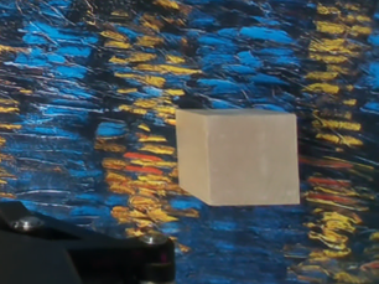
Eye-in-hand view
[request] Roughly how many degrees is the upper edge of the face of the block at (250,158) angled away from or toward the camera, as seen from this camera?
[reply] toward by 10°
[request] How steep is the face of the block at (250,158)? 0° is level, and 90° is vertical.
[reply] 2°
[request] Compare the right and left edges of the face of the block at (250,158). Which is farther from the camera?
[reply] right
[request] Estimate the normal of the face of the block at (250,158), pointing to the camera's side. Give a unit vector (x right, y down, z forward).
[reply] x=0.34, y=0.14, z=-0.93
